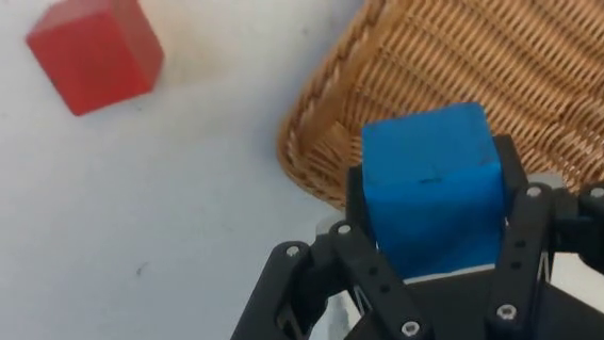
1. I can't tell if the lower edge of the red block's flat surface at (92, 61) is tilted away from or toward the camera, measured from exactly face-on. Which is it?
Away from the camera
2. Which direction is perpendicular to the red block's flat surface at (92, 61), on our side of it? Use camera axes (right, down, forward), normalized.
x=0.01, y=0.54, z=-0.84
